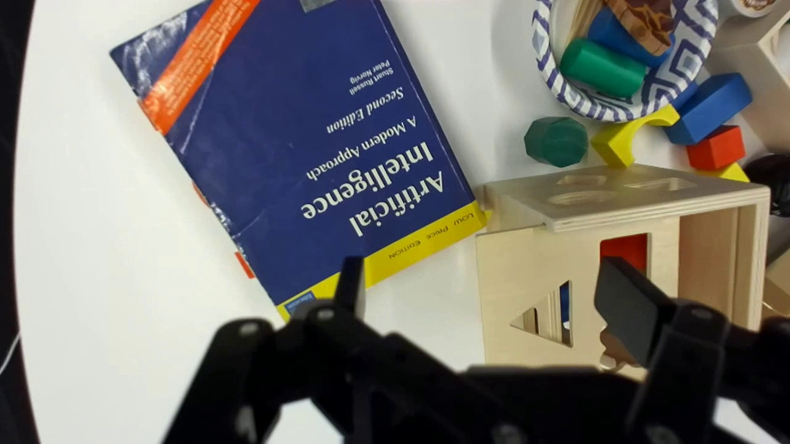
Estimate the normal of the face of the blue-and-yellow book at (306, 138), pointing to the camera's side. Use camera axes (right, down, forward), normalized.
(0.10, 0.21, -0.97)
